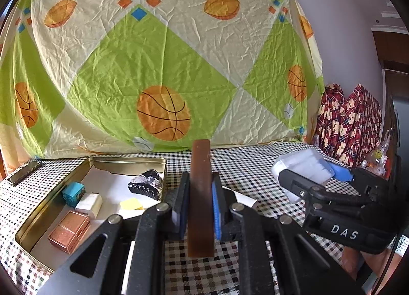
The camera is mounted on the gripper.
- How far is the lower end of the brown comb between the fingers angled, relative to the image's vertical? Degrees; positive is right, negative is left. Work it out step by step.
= Ends: lower (x=200, y=257); upper (x=201, y=139)
Result: -1
